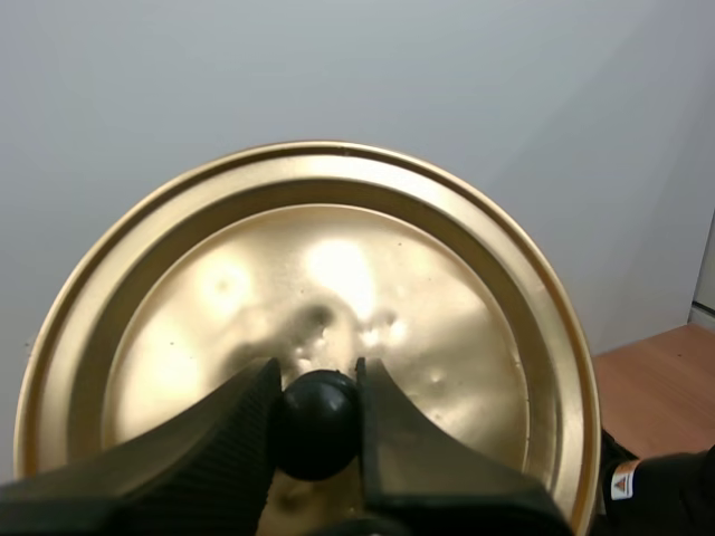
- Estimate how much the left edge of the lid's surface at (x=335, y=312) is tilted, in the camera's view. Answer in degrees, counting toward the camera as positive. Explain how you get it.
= Normal (right, down, forward): [0.04, -0.21, -0.98]
Result: 0
